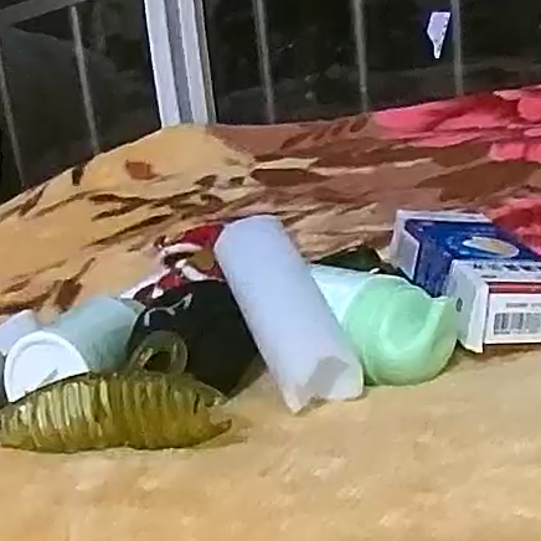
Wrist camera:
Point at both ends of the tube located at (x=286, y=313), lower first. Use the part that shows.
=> (x=334, y=410) and (x=240, y=216)
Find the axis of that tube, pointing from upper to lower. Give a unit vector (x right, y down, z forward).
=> [0.27, 0.55, -0.79]
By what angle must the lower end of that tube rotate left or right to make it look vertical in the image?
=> Turn it left by 26°.
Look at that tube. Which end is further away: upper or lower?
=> The upper end.
